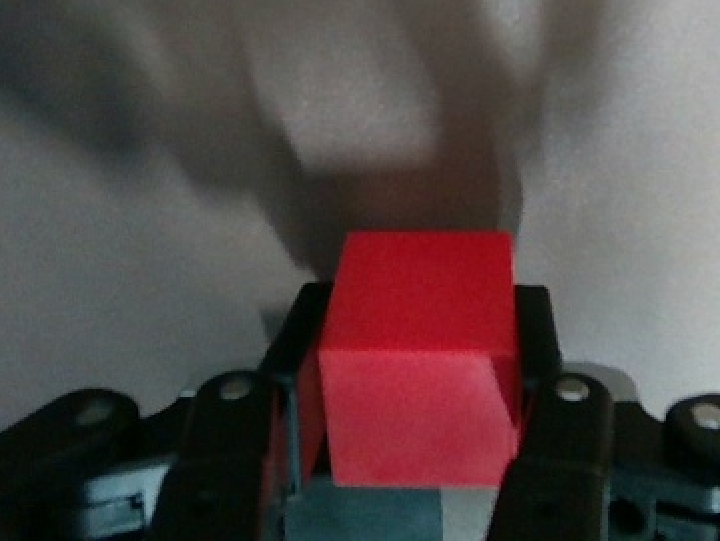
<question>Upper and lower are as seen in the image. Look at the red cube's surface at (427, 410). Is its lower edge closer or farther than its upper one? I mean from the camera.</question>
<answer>Farther.</answer>
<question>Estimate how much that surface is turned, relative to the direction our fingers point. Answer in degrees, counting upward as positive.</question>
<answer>-13</answer>
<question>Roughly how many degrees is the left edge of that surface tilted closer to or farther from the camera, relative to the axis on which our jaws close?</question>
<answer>Farther from the camera by 2 degrees.</answer>
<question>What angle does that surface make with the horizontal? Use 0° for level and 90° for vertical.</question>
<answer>14 degrees.</answer>
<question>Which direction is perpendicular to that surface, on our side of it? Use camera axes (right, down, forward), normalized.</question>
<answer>x=-0.16, y=0.54, z=-0.83</answer>
